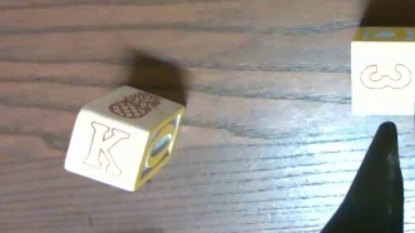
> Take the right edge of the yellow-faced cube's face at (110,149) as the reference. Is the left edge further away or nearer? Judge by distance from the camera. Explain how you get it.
Normal (right, down, forward): x=-0.40, y=0.38, z=-0.84
Result: Further away
